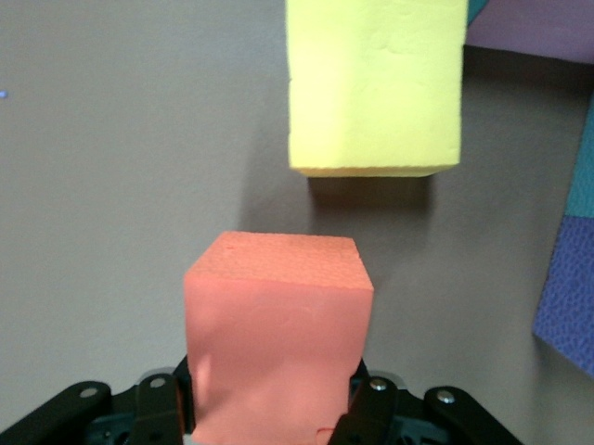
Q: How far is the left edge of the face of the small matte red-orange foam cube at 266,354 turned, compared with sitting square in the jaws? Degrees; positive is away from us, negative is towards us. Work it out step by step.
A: Normal (right, down, forward): [0.02, 0.24, -0.97]
Line between the fingertips: [1.00, -0.02, -0.01]
Result: -1
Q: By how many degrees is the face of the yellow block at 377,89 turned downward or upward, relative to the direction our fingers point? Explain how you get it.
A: Normal (right, down, forward): [-0.12, 0.08, -0.99]
Fingers: [0.01, -0.08, 1.00]
Result: 0 degrees
